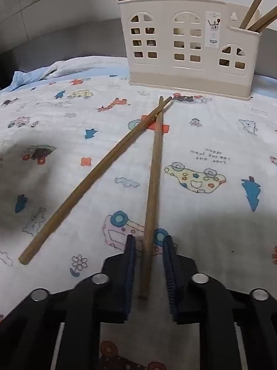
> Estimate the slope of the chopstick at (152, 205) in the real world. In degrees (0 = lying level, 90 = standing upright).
0 degrees
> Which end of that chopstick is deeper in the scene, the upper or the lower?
upper
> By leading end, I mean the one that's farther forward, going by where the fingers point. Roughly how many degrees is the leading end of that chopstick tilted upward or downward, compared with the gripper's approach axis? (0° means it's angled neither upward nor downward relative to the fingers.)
up by 39 degrees
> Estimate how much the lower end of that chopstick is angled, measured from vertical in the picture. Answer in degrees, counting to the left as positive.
5
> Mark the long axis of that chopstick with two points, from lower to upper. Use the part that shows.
(142, 298) and (160, 111)
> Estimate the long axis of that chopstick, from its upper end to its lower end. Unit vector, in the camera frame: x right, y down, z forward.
x=-0.12, y=0.79, z=-0.61
